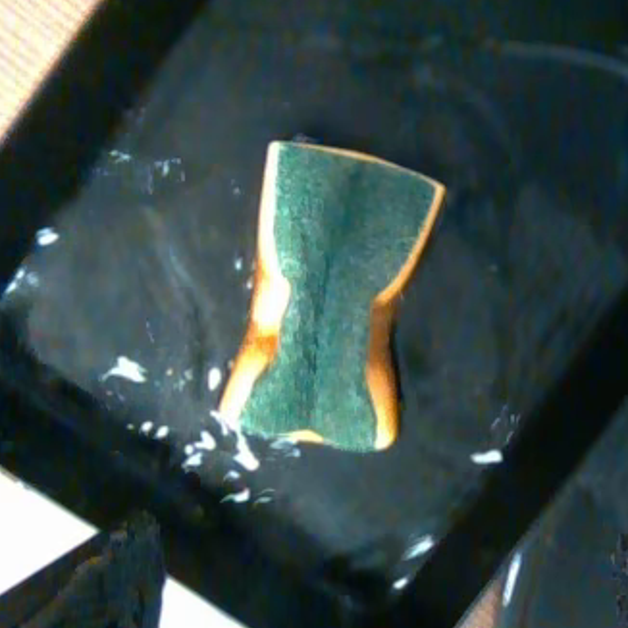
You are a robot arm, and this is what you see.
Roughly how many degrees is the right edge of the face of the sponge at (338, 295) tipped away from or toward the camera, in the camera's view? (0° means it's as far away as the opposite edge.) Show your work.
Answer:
Normal (right, down, forward): [-0.12, 0.11, -0.99]
Result: 5° toward.
